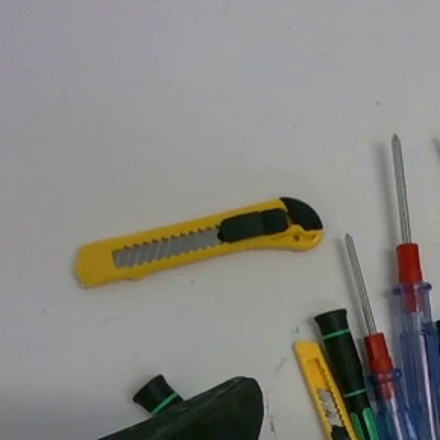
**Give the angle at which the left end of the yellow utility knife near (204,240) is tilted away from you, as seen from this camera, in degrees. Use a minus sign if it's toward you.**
2

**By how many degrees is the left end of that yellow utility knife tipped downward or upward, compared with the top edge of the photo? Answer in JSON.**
{"direction": "down", "degrees": 13}

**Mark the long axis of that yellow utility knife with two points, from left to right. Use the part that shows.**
(74,270) and (319,213)

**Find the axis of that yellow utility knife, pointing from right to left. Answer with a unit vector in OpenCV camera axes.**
[-0.97, 0.26, 0.00]

